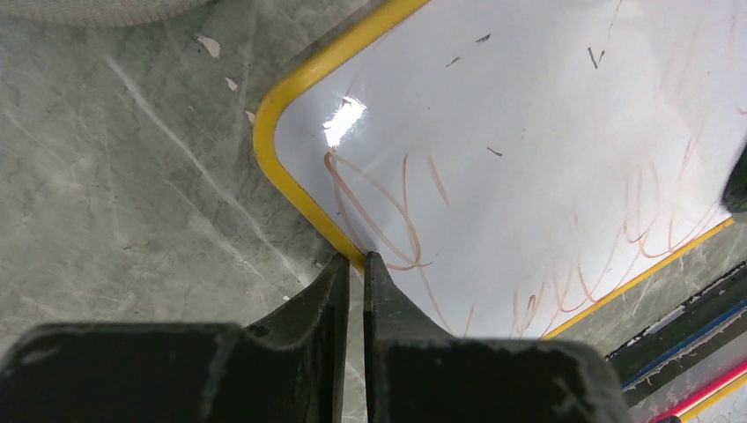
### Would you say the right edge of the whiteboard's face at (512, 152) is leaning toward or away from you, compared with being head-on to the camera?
Away.

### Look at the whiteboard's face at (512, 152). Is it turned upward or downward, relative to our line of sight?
Down.

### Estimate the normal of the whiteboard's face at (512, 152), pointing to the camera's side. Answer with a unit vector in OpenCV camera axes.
x=0.29, y=0.53, z=-0.79

